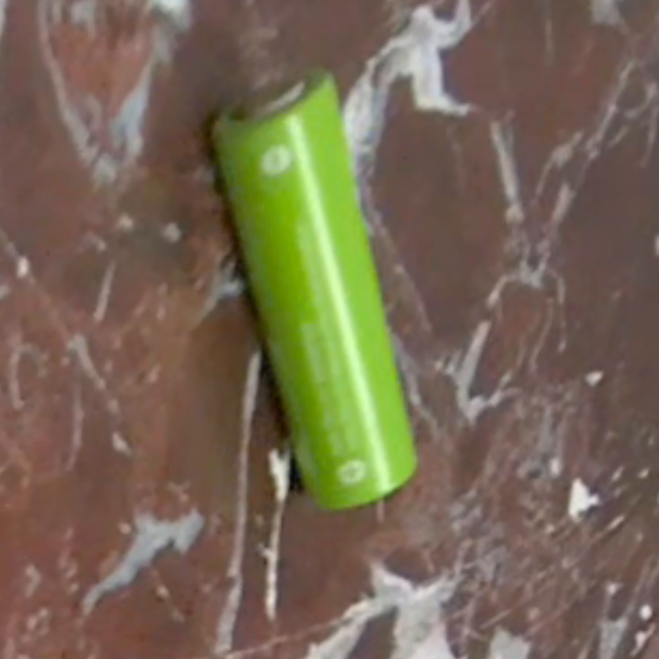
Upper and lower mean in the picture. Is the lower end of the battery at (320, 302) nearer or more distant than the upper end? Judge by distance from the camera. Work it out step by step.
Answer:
Ends: lower (365, 504); upper (273, 92)
Axis, upper to lower (right, down, forward): x=0.27, y=0.87, z=0.42
Result: More distant
